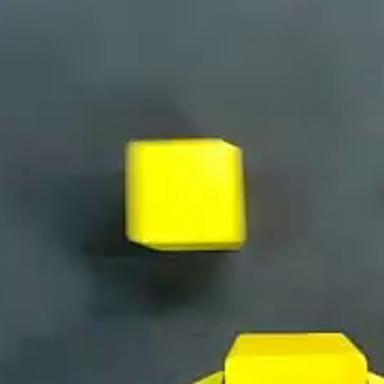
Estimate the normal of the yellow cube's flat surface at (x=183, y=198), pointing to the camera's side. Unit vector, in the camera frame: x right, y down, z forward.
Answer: x=-0.08, y=-0.16, z=-0.98
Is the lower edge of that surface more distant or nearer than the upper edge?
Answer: nearer
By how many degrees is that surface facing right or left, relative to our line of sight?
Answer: left by 6 deg
